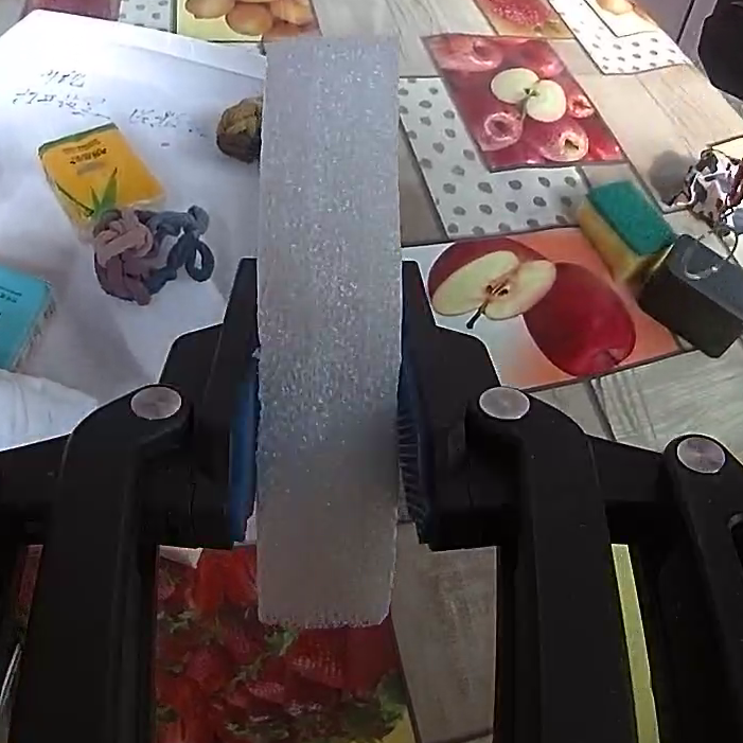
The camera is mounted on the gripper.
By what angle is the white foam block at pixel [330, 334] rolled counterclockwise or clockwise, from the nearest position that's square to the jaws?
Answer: CCW by 1 deg.
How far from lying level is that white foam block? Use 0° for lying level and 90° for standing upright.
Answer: 40 deg.
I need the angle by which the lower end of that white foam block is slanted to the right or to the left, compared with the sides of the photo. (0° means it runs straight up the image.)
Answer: 0 deg.
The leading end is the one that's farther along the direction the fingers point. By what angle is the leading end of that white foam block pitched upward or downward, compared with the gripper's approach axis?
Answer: Up by 65 deg.
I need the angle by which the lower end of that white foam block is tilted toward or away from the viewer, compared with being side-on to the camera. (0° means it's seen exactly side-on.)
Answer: Away by 11 deg.
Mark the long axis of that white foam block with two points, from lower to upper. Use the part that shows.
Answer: [332, 626] and [328, 38]
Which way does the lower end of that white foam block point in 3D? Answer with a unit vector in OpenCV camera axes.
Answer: [0.01, 0.98, 0.21]
